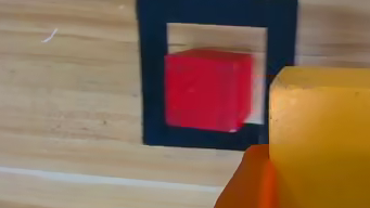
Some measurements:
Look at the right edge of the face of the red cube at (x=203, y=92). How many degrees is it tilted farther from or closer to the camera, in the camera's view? 24 degrees closer to the camera.
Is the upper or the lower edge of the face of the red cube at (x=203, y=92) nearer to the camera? The upper edge.
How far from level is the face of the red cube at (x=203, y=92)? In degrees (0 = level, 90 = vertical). 5 degrees.
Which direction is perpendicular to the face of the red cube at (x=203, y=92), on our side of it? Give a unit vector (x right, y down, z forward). [-0.43, 0.21, -0.88]
